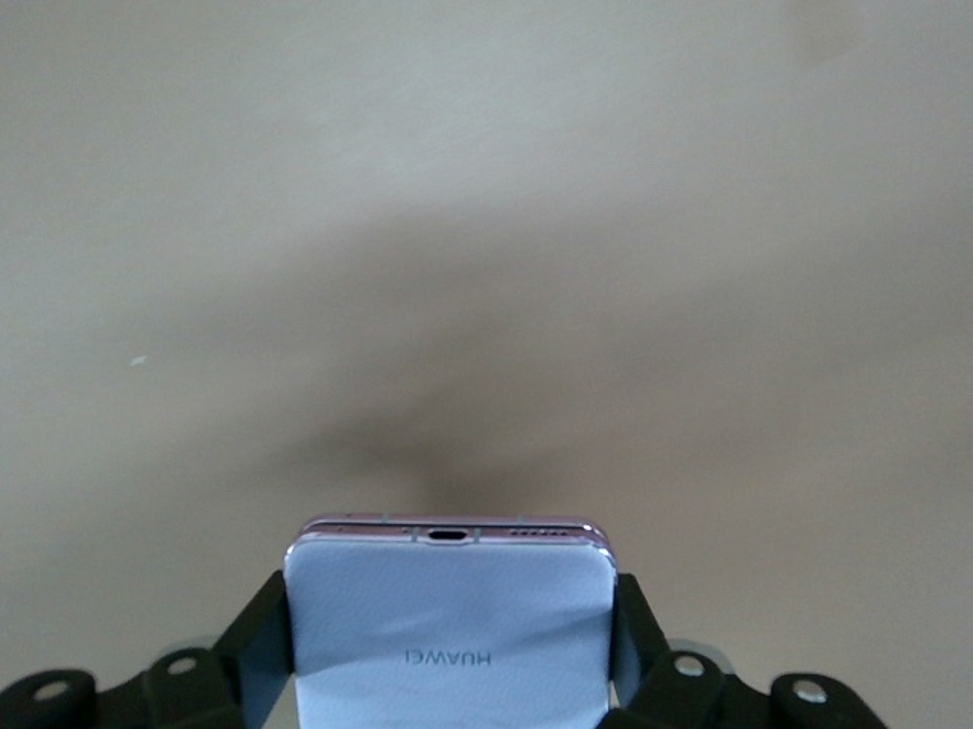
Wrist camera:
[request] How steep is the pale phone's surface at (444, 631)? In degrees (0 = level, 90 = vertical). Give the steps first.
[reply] Normal (right, down, forward): x=-0.03, y=0.15, z=-0.99
Up: x=0.09, y=0.28, z=-0.96
Result: 11°
